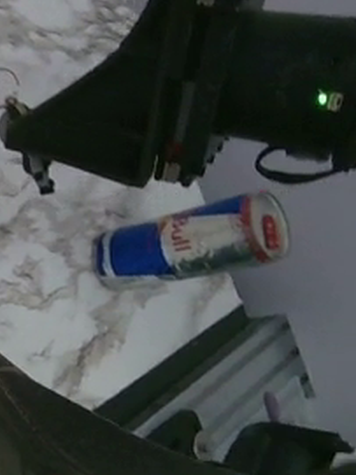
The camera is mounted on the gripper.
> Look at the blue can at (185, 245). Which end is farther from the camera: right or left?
the left end
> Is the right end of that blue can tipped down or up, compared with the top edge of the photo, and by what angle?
up by 10 degrees
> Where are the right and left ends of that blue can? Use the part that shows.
(288, 227) and (93, 261)
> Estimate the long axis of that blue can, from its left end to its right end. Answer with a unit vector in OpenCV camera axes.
(0.86, -0.17, -0.49)
